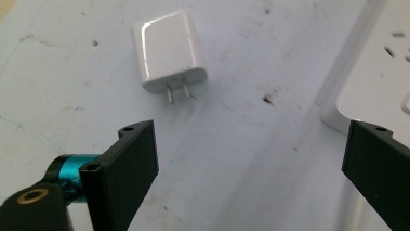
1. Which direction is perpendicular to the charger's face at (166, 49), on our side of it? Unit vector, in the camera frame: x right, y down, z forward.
[-0.16, -0.22, -0.96]
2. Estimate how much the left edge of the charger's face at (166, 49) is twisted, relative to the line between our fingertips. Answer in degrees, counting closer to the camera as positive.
-4
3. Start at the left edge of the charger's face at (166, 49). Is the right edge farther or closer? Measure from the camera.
Closer
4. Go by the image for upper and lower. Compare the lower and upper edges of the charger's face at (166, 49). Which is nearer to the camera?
Lower
